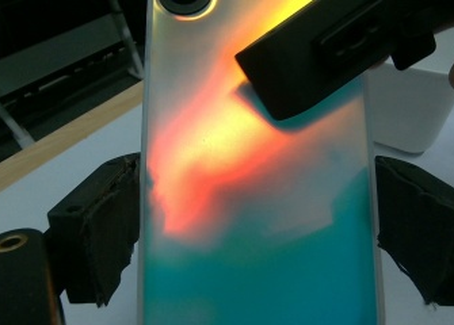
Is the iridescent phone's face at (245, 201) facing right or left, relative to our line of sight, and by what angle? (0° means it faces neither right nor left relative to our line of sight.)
5° right
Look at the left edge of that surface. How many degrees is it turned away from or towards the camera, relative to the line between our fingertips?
2° towards the camera
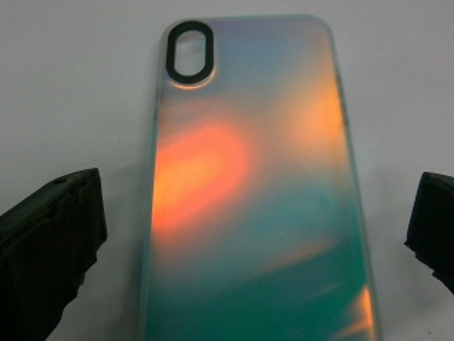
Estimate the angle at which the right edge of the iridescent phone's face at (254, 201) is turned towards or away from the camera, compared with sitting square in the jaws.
1° towards the camera
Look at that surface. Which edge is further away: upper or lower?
the upper edge
